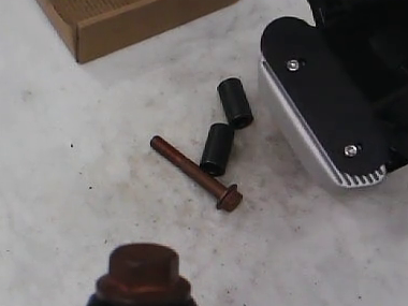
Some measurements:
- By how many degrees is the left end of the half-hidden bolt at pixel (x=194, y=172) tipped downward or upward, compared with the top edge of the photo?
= 38° upward
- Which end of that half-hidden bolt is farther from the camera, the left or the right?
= The left end
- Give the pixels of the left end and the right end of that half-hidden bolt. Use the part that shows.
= (x=152, y=139) and (x=238, y=206)
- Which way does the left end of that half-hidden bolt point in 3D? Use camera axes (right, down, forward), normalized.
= (-0.75, -0.57, 0.34)
